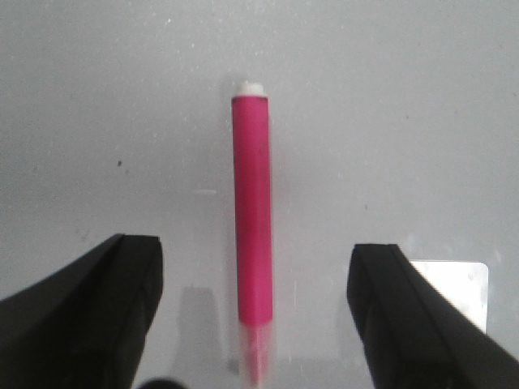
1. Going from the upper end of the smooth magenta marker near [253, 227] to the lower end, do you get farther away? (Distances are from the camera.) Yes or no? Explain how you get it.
Ends: lower [258, 388]; upper [249, 83]
Axis, upper to lower (right, down, forward): (0.03, 0.99, 0.13)
Result: yes
